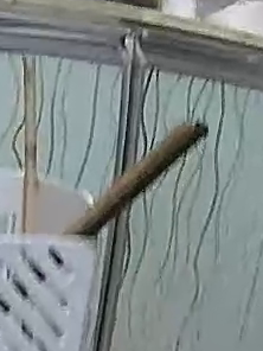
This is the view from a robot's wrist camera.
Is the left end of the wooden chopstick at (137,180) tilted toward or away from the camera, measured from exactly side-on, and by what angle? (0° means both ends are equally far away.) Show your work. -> Ends: left (71,239); right (202,121)
Axis, right to left (right, down, forward): x=-0.72, y=0.65, z=0.25
Result: 15° away.
